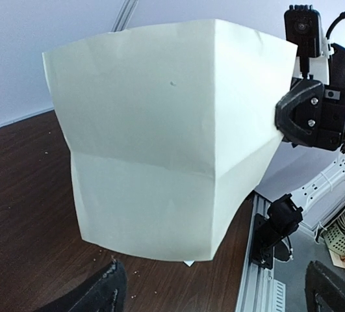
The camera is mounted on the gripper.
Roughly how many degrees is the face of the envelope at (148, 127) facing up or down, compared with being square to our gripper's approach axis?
5° down
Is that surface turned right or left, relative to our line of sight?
left
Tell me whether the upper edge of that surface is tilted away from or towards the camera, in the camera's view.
towards the camera
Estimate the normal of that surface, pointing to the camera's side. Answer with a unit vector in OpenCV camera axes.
x=-0.30, y=0.46, z=-0.83
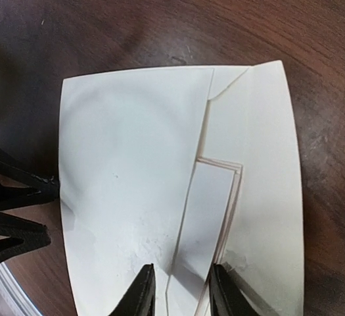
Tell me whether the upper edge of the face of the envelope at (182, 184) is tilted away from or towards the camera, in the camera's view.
towards the camera
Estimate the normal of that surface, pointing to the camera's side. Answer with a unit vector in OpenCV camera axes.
x=-0.42, y=0.09, z=-0.90
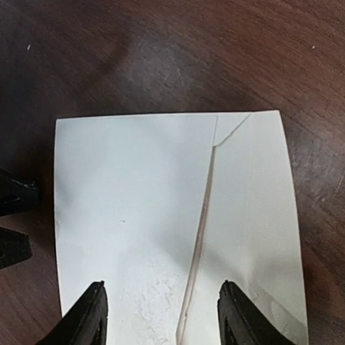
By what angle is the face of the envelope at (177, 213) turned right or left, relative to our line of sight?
20° left
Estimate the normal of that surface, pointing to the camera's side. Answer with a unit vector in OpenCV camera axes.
x=-0.34, y=0.04, z=-0.94
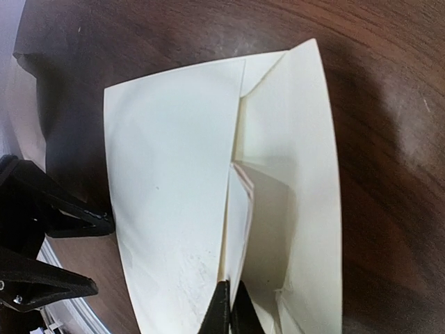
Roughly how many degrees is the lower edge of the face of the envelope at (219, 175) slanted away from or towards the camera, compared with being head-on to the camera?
12° away from the camera
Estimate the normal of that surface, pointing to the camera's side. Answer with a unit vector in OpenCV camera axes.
x=-0.52, y=0.14, z=-0.84
